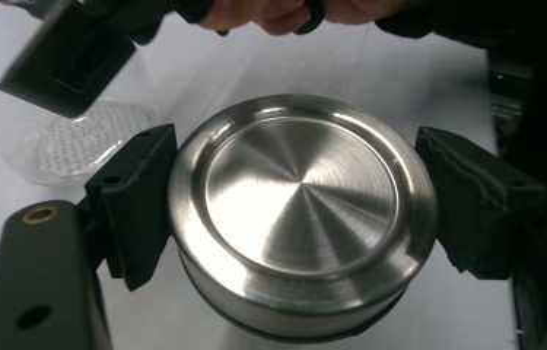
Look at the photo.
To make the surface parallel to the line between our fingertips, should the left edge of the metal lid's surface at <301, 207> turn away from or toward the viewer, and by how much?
turn it 1 degree away from the viewer
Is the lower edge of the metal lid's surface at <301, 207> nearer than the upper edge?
yes
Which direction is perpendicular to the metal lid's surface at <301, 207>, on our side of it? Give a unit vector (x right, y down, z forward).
x=0.02, y=-0.55, z=-0.84
